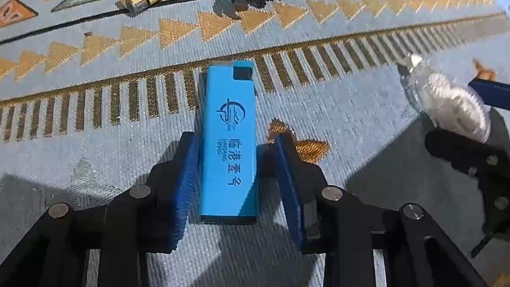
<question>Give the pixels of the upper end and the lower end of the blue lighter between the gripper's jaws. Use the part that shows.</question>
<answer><227, 61> and <230, 224></answer>
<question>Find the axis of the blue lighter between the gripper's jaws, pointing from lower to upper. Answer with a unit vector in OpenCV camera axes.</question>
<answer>(-0.06, -0.94, 0.33)</answer>
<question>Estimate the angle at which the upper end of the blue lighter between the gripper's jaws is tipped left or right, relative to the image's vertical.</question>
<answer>1 deg left.</answer>
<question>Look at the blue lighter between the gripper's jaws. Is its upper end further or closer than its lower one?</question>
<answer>Further.</answer>
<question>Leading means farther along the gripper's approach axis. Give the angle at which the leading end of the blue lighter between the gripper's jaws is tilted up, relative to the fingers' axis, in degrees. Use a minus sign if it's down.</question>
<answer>40</answer>
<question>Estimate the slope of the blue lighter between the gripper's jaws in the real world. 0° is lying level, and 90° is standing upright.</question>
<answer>2 deg.</answer>
